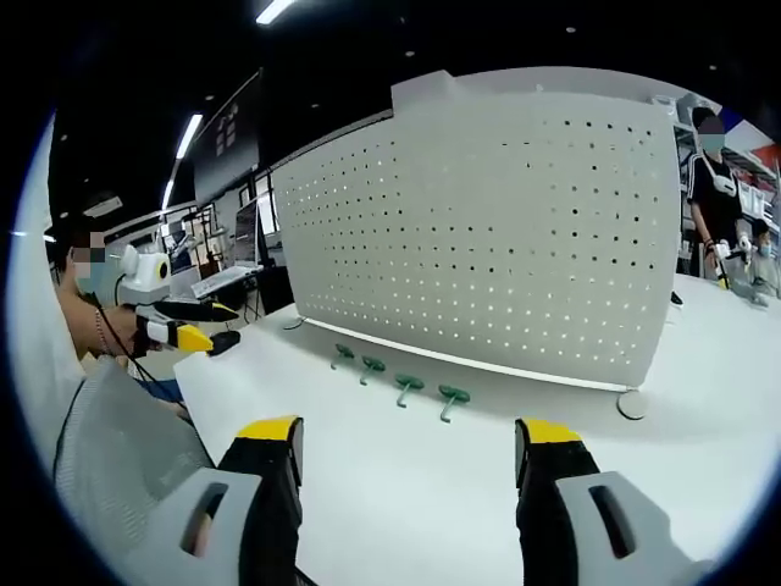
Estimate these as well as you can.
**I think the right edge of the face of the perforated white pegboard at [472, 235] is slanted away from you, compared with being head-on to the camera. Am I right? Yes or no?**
No.

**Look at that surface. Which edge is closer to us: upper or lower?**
The upper edge.

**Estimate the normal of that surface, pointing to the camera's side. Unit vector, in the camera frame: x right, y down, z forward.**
[-0.58, 0.34, -0.74]

